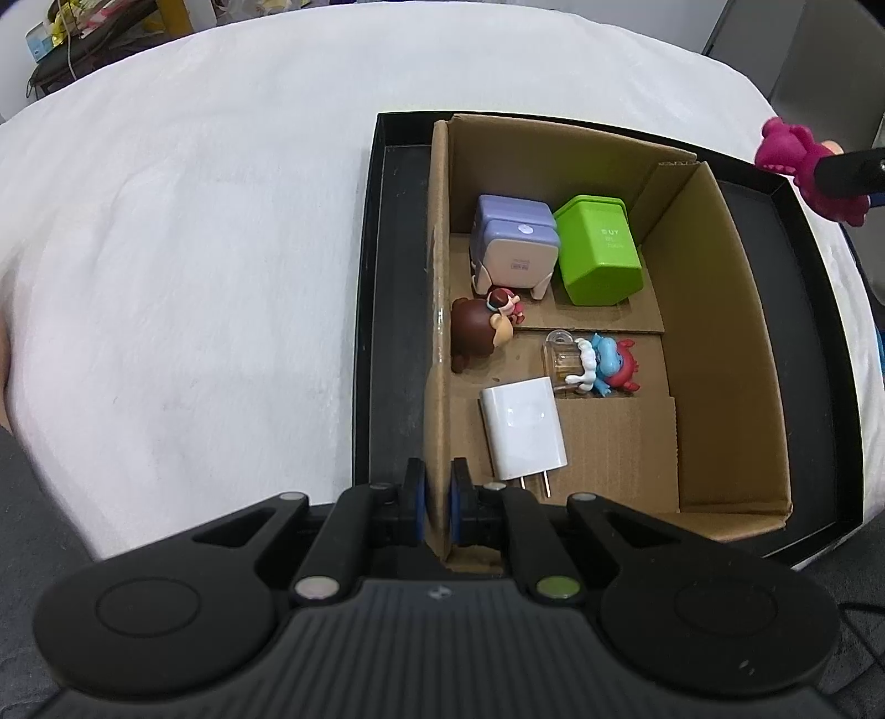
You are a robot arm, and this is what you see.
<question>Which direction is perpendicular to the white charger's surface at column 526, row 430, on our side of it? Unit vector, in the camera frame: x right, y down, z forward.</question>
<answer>x=0.04, y=-0.27, z=-0.96</answer>
